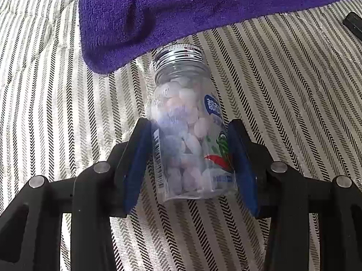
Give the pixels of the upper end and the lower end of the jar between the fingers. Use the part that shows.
[179, 43] and [197, 199]

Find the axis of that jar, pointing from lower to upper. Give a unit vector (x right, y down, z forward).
(-0.09, -0.93, 0.37)

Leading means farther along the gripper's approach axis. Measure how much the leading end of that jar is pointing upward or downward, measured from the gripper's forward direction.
36 degrees up

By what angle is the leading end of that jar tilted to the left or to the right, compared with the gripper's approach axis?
7 degrees left

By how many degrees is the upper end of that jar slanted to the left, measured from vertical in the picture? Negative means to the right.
7

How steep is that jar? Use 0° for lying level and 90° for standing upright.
7 degrees

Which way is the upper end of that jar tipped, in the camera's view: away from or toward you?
away

